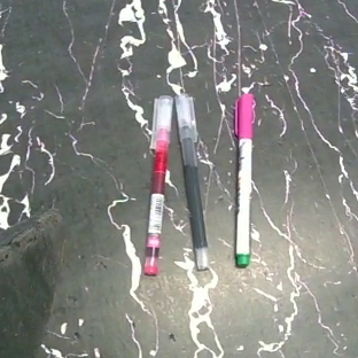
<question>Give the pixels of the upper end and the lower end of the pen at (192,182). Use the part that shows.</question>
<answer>(183,94) and (202,270)</answer>
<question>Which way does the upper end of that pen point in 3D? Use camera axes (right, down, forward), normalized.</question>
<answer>[-0.09, -0.94, 0.33]</answer>
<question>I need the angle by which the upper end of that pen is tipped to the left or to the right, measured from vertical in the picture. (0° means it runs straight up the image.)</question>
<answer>6° to the left</answer>
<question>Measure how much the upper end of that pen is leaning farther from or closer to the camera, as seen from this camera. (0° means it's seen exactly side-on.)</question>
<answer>20° farther from the camera</answer>
